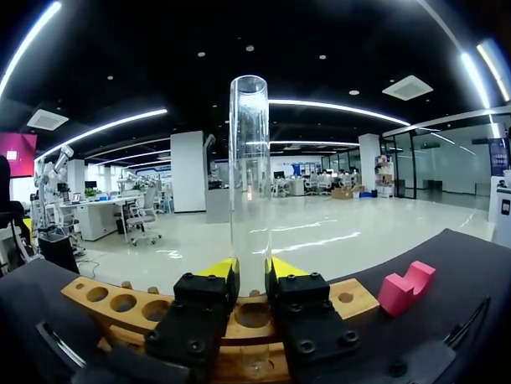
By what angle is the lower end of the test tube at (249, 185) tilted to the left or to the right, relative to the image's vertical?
0°
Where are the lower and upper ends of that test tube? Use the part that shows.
(250, 296) and (250, 75)
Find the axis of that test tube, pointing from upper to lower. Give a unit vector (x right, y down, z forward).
x=0.00, y=1.00, z=-0.04
